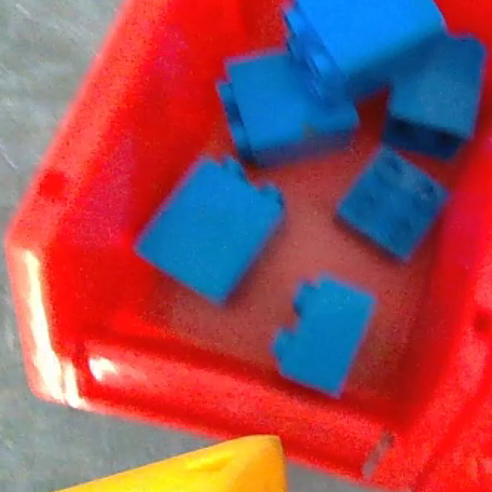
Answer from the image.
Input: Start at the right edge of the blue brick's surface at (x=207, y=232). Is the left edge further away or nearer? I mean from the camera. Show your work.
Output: Normal (right, down, forward): (-0.10, -0.16, -0.98)
Result: Further away
